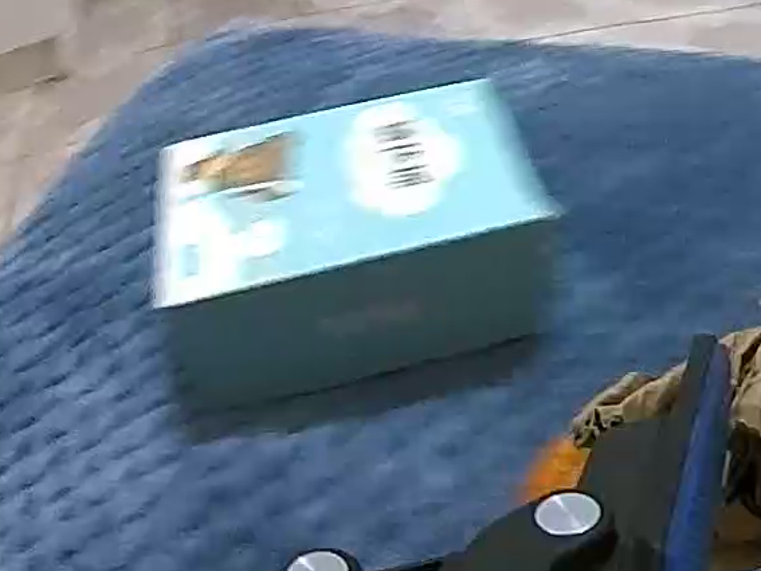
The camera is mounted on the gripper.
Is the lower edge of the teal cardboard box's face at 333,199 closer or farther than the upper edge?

Closer.

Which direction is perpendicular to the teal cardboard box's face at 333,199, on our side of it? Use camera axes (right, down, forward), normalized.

x=-0.17, y=-0.67, z=-0.72

